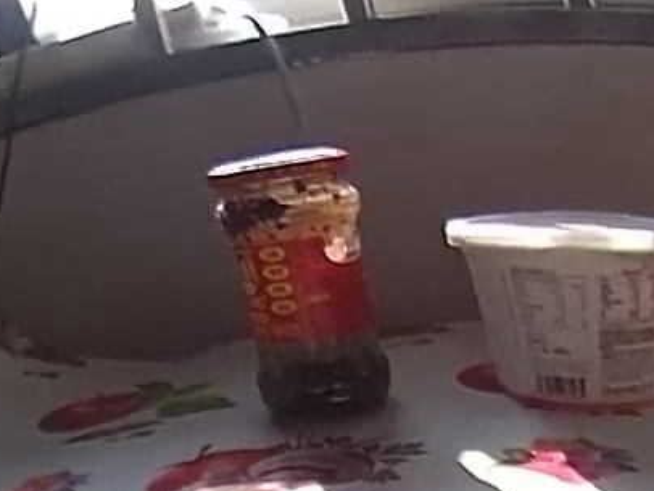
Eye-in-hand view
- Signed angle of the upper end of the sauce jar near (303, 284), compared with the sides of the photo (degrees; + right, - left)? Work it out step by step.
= Ends: upper (277, 152); lower (325, 417)
Result: -10
